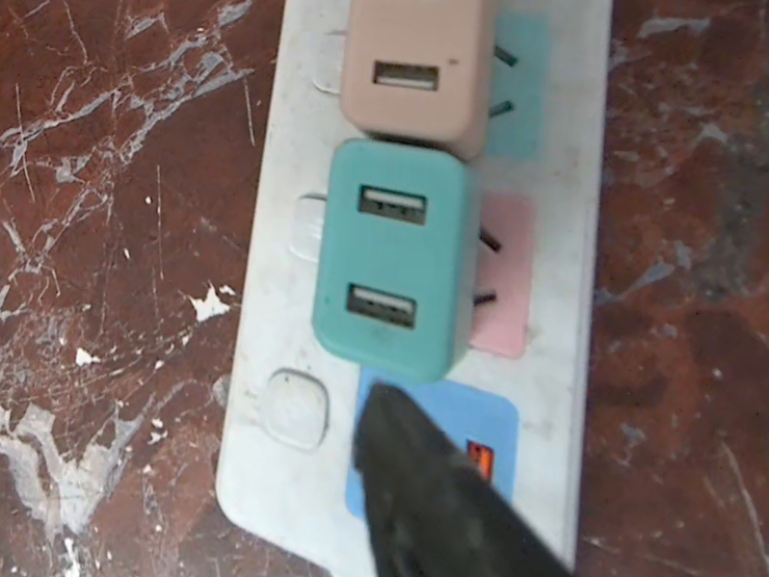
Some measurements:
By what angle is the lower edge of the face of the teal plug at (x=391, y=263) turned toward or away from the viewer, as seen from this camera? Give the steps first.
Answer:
Normal (right, down, forward): (-0.17, 0.06, -0.98)
Result: away from the viewer by 2°
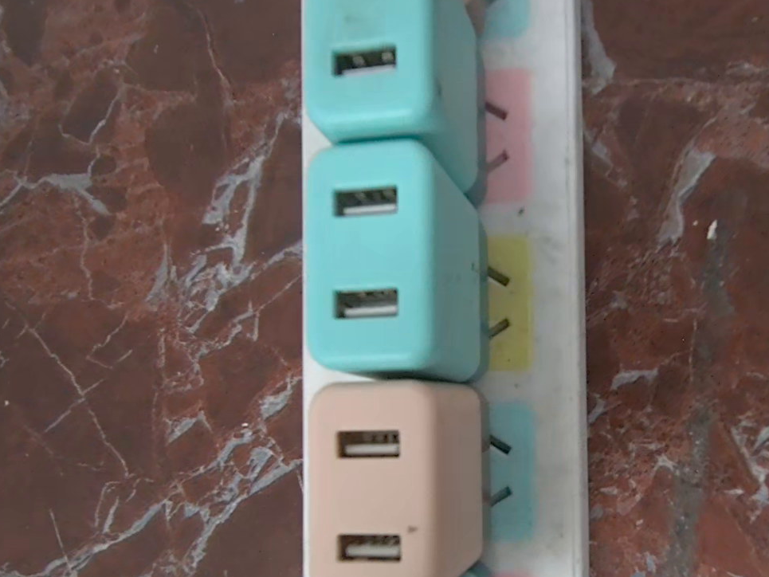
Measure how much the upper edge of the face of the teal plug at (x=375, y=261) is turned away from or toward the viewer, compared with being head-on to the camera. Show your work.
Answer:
Normal (right, down, forward): (-0.40, -0.19, -0.90)
Result: away from the viewer by 14°
